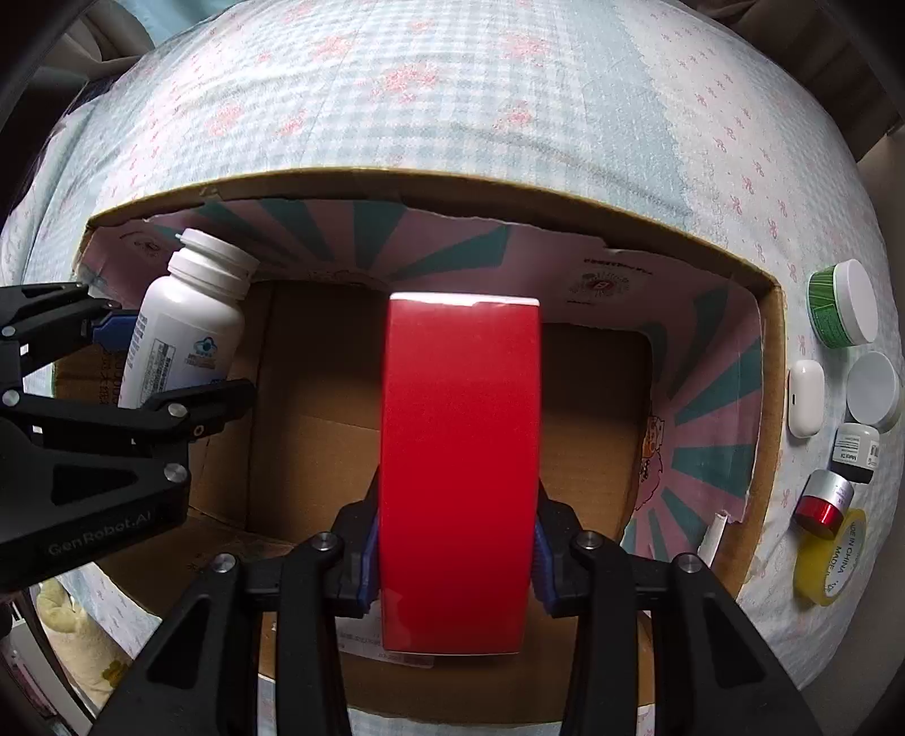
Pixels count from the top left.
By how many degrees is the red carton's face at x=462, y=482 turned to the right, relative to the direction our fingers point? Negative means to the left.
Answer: 0
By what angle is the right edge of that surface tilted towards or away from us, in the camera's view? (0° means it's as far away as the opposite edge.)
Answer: 2° away from us.
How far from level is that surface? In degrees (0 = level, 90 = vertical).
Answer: 6°.
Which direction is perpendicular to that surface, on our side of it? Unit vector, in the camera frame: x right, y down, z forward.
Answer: (0.01, -0.15, -0.99)
